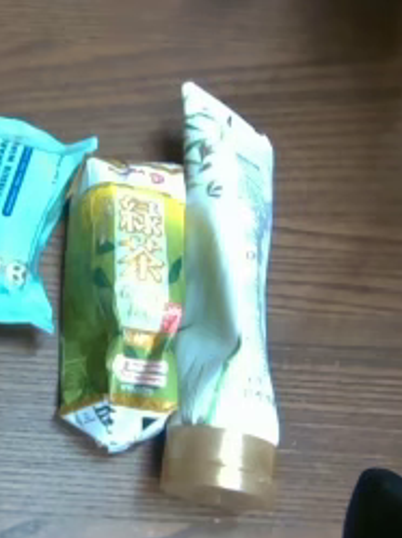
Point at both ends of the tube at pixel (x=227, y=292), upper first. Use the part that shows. (x=226, y=80) and (x=226, y=510)
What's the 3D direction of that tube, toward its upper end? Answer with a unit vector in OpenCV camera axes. x=0.01, y=-0.91, z=0.42
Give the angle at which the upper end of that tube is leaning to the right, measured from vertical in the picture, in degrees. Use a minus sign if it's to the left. 0
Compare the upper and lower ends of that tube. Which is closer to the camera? lower
